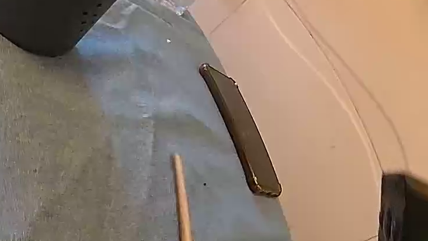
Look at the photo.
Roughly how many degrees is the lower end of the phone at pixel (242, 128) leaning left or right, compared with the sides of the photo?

Right by 24 degrees

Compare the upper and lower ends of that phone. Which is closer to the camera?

Lower

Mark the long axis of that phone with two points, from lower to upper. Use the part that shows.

(269, 199) and (208, 60)

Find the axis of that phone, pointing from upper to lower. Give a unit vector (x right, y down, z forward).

x=0.37, y=0.83, z=-0.42

